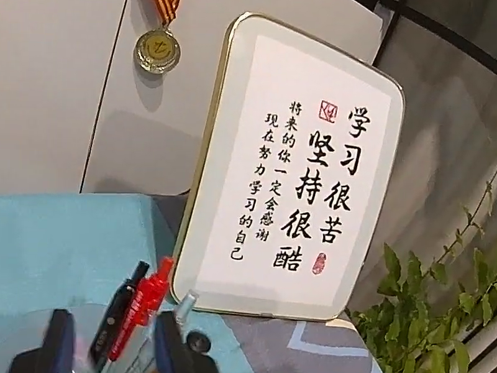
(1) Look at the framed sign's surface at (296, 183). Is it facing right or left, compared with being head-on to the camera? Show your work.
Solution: Normal (right, down, forward): (0.41, 0.19, -0.89)
Result: Right
